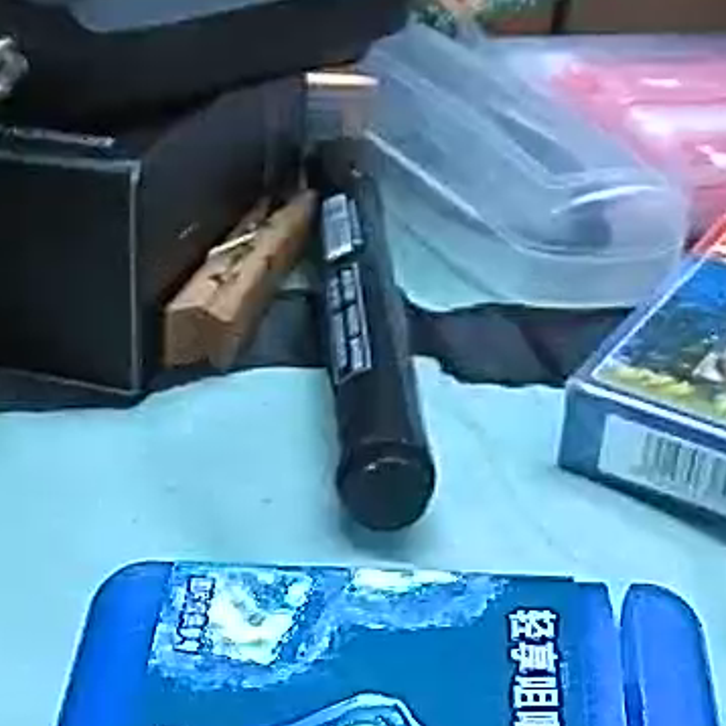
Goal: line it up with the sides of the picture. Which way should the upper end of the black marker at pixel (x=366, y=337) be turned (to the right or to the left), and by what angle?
Turn it 8° to the right.

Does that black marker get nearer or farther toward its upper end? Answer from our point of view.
Farther.

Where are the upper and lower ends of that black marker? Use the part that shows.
(x=339, y=142) and (x=392, y=534)

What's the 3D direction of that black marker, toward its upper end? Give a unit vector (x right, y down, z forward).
(-0.06, -0.49, 0.87)

